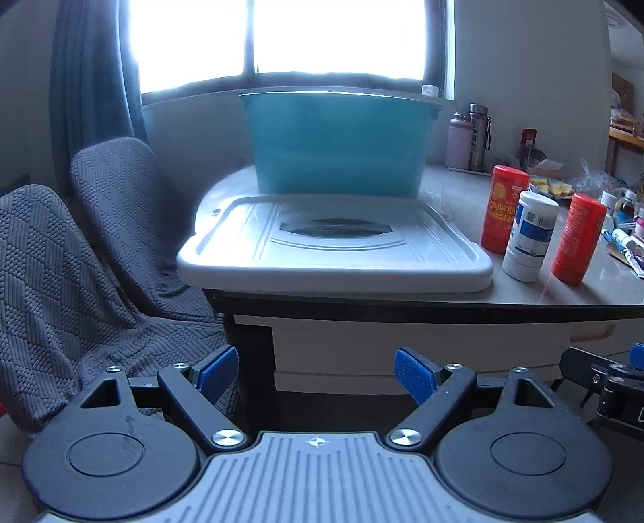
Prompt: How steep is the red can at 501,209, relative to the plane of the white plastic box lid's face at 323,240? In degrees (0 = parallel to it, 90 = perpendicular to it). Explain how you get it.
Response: Ends: upper 510,167; lower 490,251
Axis, lower to upper (right, down, forward): (0.03, -0.87, -0.48)
Other normal: (0.03, -0.89, -0.46)
Result: 88 degrees

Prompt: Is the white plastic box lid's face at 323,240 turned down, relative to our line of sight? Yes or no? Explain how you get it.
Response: Normal (right, down, forward): (0.03, -0.89, -0.46)
Result: no

